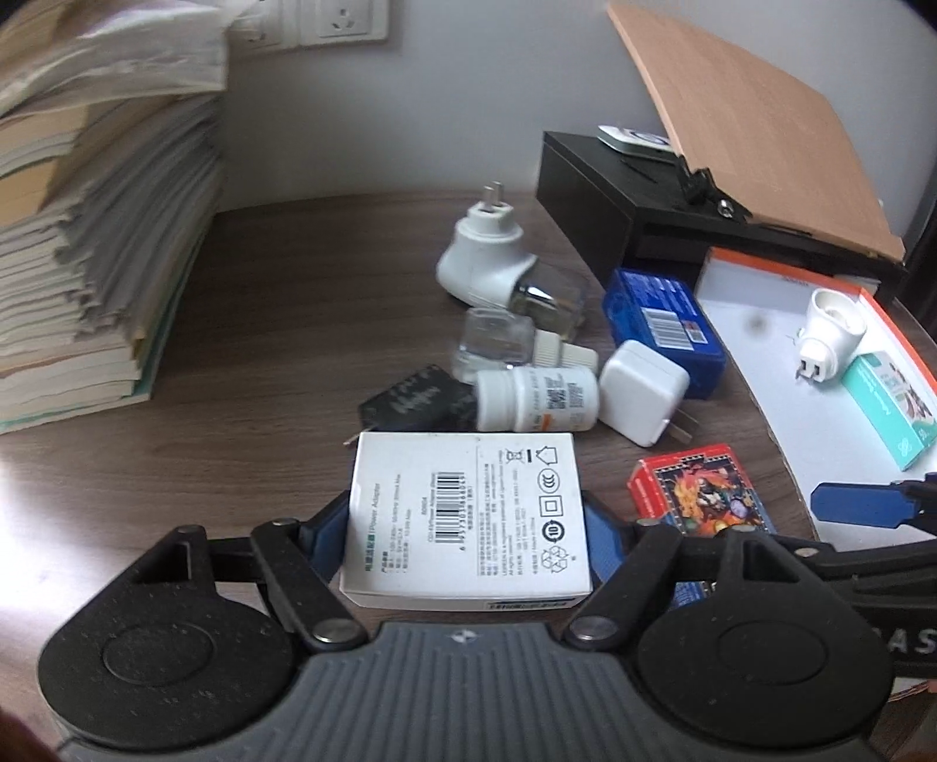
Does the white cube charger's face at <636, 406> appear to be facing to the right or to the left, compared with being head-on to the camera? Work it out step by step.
Normal (right, down, forward): x=-0.62, y=0.49, z=-0.61
Result: To the left

